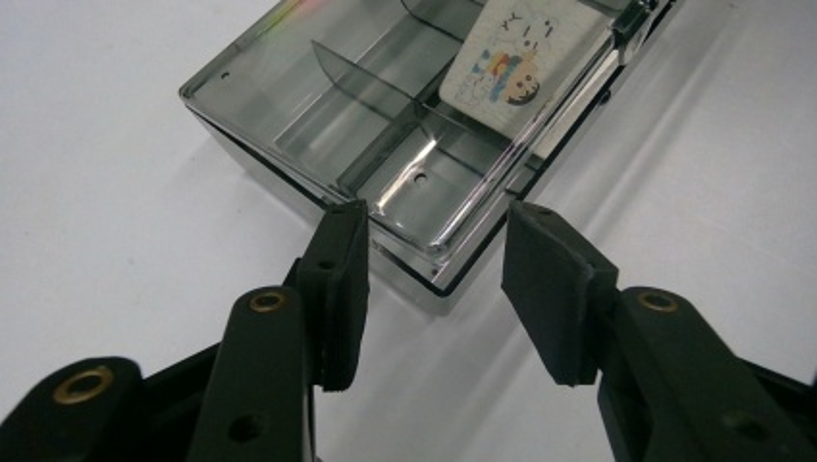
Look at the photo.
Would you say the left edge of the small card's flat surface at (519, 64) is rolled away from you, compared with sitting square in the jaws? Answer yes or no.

yes

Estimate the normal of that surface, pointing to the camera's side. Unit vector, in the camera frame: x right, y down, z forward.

[-0.21, 0.06, -0.97]

